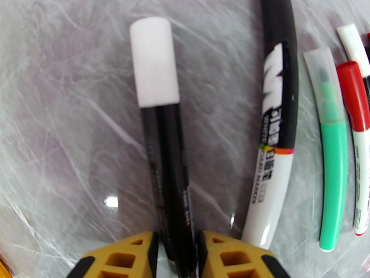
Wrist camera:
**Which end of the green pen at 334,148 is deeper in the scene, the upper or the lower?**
lower

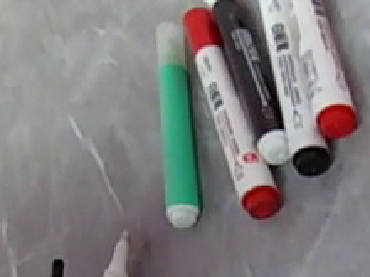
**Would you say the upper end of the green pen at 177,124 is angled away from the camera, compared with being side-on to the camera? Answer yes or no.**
yes

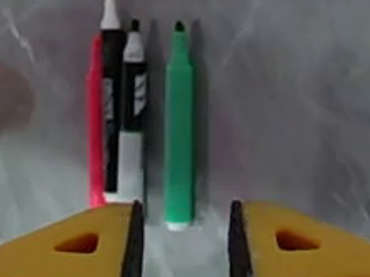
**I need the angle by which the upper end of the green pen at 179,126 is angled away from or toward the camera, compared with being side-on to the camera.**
3° toward

